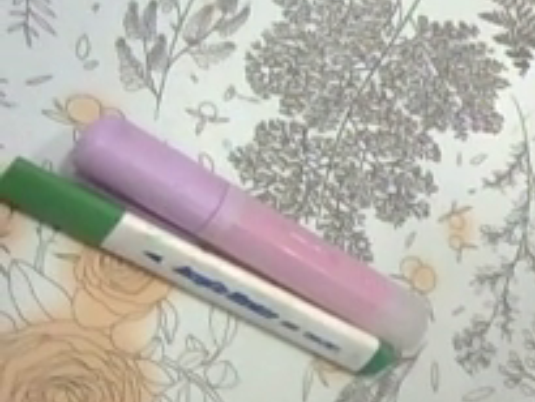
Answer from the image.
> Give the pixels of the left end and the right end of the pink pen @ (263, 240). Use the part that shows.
(84, 133) and (423, 335)
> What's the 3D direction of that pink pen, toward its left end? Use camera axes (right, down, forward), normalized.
[-0.81, -0.56, -0.18]
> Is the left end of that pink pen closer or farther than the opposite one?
closer
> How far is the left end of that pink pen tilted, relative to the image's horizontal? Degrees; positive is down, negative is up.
-31
